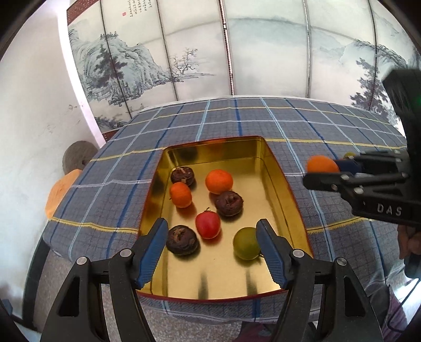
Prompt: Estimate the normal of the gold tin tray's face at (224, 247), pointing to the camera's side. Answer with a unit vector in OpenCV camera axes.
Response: [-0.13, -0.73, -0.67]

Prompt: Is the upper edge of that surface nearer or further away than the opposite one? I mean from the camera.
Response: Further away

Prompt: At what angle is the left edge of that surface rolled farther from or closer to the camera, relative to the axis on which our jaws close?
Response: 8° farther

